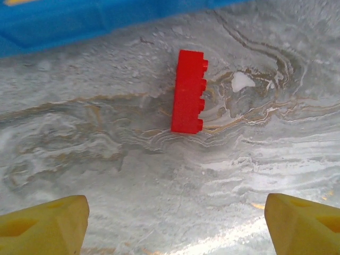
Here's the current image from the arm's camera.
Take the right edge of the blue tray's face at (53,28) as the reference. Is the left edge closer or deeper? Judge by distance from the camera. Closer
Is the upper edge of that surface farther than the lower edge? No
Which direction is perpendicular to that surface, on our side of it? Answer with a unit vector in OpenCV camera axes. x=0.27, y=0.96, z=-0.08
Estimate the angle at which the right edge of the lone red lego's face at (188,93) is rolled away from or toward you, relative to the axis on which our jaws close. Away from me by 1°
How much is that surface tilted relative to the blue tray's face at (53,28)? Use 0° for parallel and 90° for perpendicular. 89°
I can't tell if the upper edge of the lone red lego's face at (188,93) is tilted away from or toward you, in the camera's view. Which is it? Away from me
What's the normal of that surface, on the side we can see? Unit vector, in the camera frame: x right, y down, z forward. x=-0.01, y=-0.10, z=-0.99
